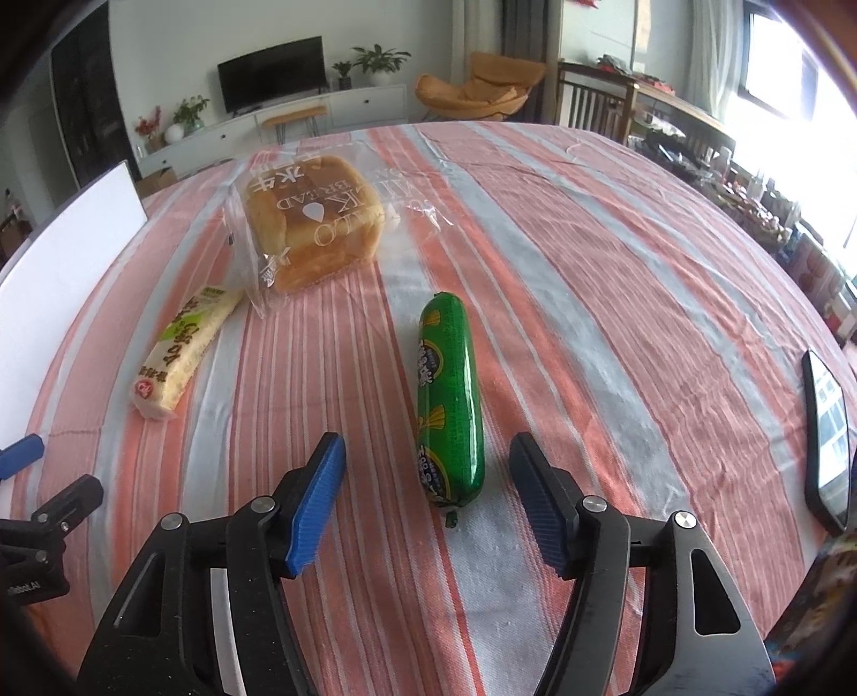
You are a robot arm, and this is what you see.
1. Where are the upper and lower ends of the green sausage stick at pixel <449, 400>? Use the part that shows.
<442, 292> and <453, 508>
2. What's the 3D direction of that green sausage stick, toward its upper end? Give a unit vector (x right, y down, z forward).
[-0.02, -0.80, 0.60]
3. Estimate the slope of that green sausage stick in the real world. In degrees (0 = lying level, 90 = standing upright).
2 degrees
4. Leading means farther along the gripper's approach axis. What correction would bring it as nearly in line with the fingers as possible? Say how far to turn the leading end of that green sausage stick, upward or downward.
turn it downward by 39 degrees
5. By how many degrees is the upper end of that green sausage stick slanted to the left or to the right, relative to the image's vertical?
to the left by 3 degrees
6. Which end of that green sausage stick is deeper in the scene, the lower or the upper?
the upper end
